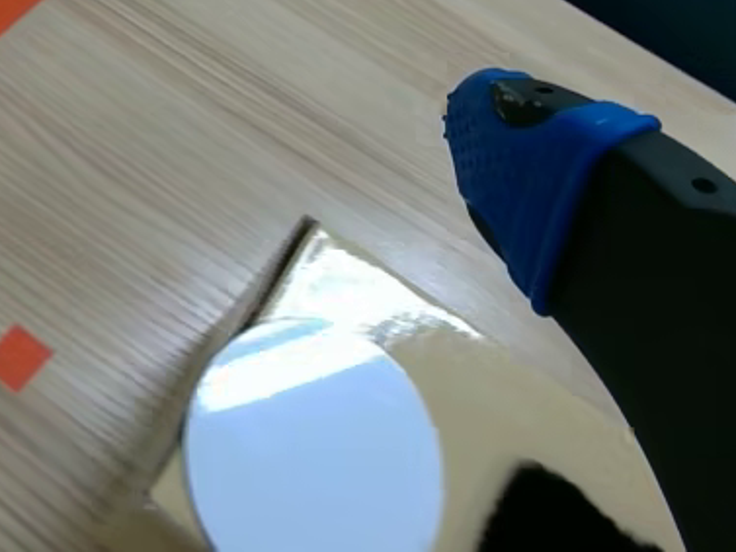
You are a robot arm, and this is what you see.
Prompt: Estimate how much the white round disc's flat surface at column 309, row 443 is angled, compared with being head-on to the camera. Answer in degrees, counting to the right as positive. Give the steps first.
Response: Normal (right, down, forward): (0.38, -0.36, -0.85)
Result: 19

